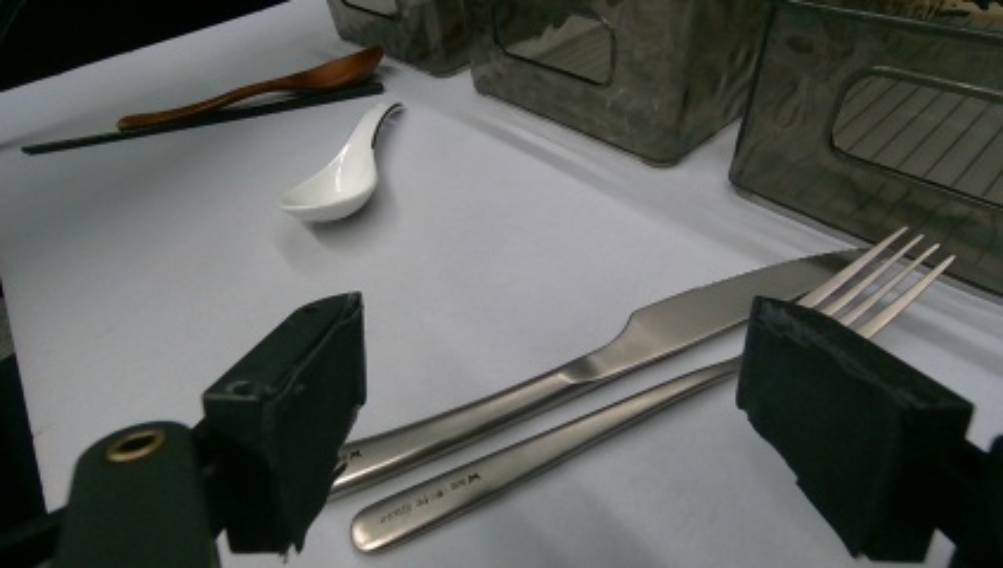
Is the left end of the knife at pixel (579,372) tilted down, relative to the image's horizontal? yes
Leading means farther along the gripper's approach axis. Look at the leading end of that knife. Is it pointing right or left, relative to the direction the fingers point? right
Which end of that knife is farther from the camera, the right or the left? the right end
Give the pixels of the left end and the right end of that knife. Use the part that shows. (327,490) and (848,244)
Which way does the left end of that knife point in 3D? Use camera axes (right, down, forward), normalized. (-0.91, 0.38, -0.19)
